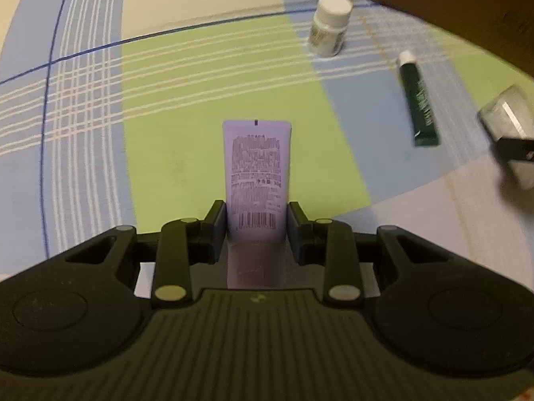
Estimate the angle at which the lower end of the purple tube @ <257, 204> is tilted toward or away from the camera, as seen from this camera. Away by 16°
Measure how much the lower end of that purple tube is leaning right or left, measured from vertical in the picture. 0°
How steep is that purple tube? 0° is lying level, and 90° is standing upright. 24°
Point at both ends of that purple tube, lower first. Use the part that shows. <258, 288> and <257, 120>
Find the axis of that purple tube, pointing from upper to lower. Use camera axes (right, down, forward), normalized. (0.00, 0.97, 0.24)
